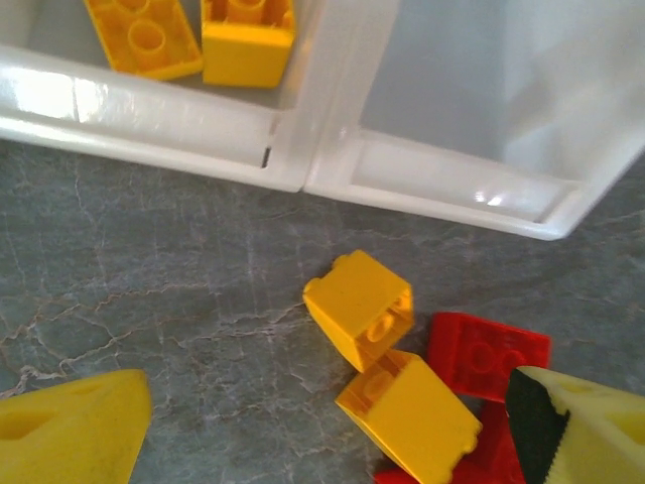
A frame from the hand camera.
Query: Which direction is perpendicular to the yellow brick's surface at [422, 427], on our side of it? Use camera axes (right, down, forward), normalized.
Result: [0.28, -0.15, -0.95]
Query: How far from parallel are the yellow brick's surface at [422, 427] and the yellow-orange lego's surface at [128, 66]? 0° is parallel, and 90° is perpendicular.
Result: 1 degree
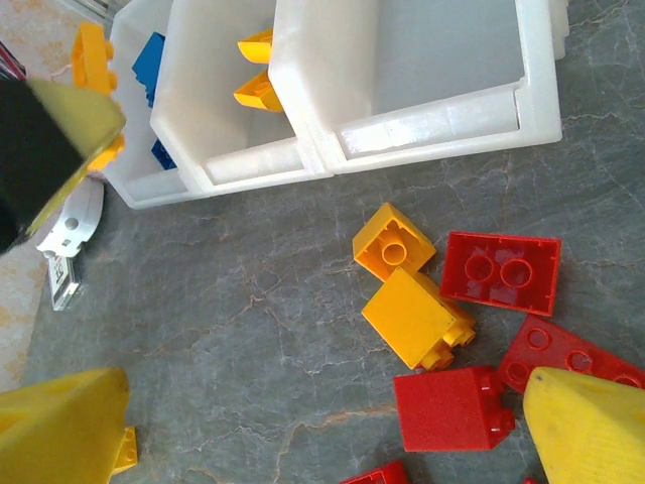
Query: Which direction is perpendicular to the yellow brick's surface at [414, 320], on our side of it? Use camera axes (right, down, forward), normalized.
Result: [-0.60, -0.19, -0.78]
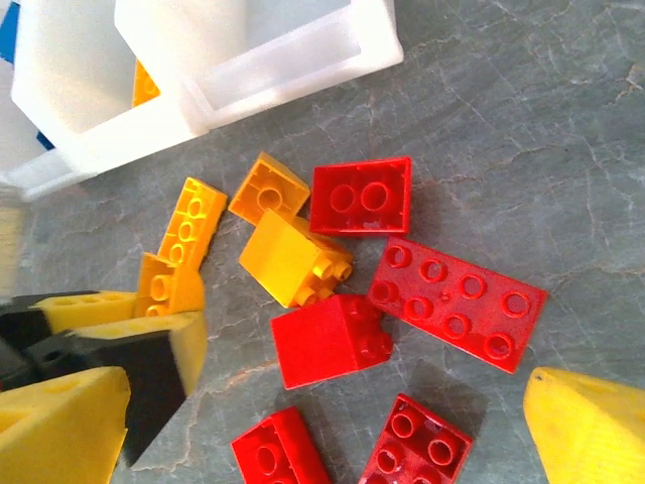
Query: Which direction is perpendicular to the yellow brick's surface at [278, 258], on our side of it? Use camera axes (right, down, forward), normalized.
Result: [-0.53, -0.12, -0.84]
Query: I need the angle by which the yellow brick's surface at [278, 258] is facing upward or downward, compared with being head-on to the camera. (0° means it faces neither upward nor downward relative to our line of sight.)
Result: 6 degrees up
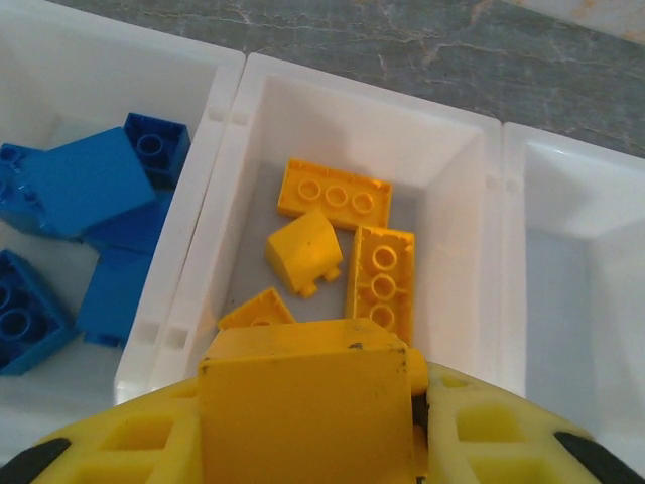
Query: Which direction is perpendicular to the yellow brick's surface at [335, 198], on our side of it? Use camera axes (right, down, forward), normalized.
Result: [0.18, -0.35, -0.92]
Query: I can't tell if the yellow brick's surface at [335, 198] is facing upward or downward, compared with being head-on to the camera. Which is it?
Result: up
